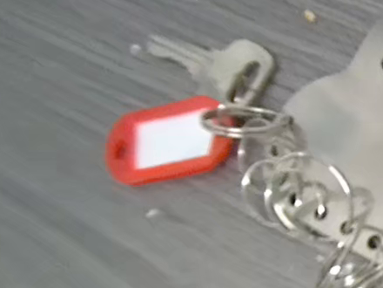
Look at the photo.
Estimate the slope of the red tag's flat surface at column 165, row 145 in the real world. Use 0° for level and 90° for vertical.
6 degrees

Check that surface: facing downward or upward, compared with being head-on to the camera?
upward

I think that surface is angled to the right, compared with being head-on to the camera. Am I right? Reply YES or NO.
NO

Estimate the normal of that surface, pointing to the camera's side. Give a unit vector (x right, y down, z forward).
[-0.74, -0.31, -0.59]

